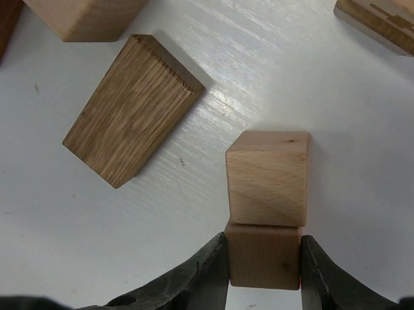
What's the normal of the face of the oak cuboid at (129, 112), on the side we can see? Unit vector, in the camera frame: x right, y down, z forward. [-0.31, 0.29, -0.90]
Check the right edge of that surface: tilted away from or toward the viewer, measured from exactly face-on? toward
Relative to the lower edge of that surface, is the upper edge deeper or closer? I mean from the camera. closer
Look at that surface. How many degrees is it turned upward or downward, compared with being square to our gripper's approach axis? 25° up
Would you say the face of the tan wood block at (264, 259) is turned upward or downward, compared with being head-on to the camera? down
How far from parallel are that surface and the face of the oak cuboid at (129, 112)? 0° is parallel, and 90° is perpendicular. 1°
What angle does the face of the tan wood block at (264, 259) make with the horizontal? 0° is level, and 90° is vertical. 1°
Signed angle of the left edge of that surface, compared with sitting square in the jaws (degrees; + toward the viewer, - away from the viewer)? -7
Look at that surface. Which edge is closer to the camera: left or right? right
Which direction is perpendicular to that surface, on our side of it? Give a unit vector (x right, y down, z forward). [-0.33, 0.29, -0.90]
